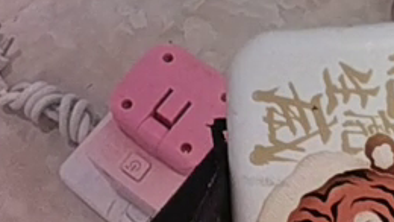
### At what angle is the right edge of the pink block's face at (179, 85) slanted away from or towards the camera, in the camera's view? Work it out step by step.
Normal (right, down, forward): (-0.10, -0.40, -0.91)
Result: Towards by 8 deg

